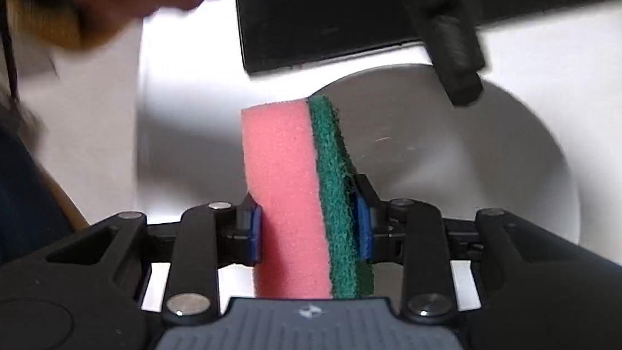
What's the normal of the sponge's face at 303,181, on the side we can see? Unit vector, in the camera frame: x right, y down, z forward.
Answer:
x=-0.11, y=-0.22, z=-0.97
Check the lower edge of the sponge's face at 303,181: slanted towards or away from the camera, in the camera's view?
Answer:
towards
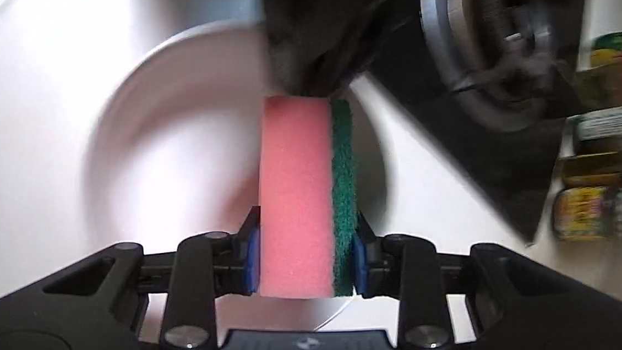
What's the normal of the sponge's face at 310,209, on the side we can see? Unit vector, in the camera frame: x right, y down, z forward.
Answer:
x=0.06, y=-0.23, z=-0.97
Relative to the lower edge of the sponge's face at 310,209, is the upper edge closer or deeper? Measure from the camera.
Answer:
deeper
